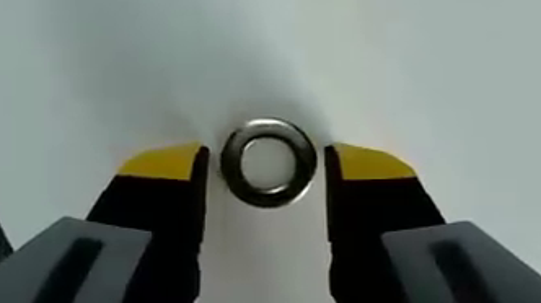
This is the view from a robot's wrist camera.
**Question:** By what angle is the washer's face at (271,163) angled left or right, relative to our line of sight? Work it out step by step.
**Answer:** Normal (right, down, forward): [0.02, 0.09, -1.00]
Result: Right by 1 degree

